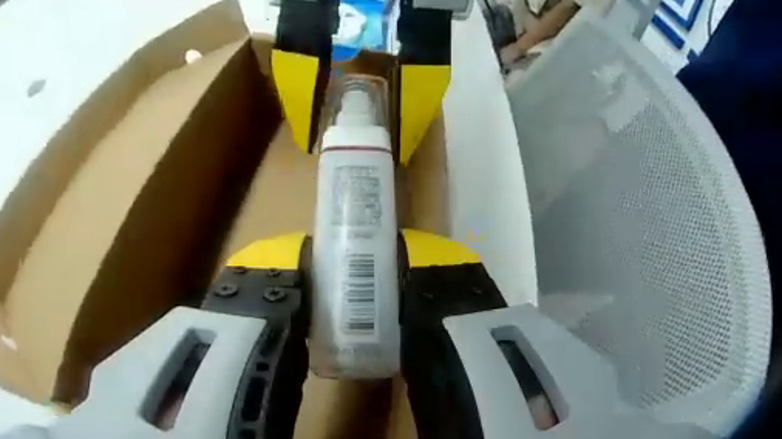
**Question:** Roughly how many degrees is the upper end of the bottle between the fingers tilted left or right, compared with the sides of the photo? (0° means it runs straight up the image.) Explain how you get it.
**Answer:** Ends: upper (362, 67); lower (347, 379)
Result: right by 3 degrees

